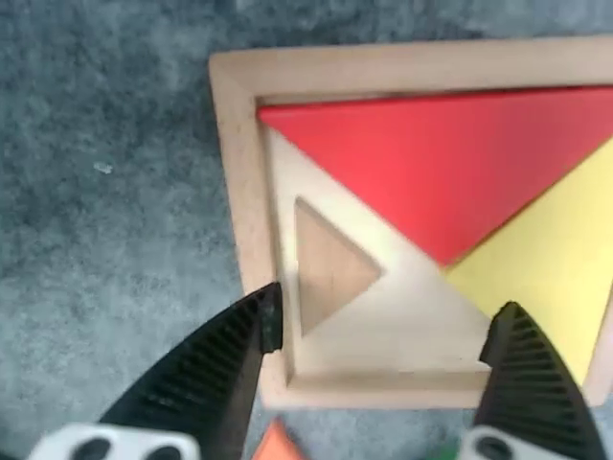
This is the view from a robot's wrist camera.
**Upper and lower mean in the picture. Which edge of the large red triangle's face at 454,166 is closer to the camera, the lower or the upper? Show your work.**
Normal (right, down, forward): x=-0.07, y=0.46, z=-0.88
Result: Upper.

